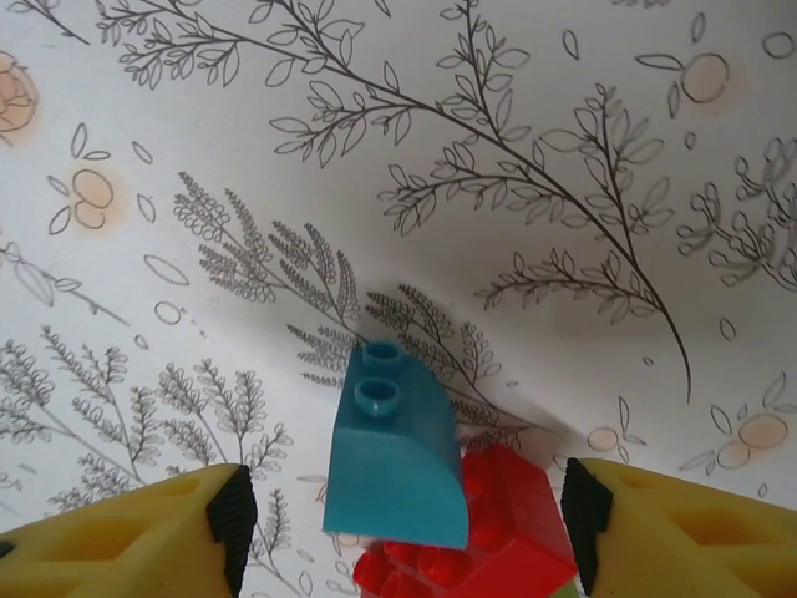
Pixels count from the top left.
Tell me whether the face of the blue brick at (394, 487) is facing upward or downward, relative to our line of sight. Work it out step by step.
Normal (right, down, forward): x=-0.05, y=0.38, z=-0.92
Result: Down
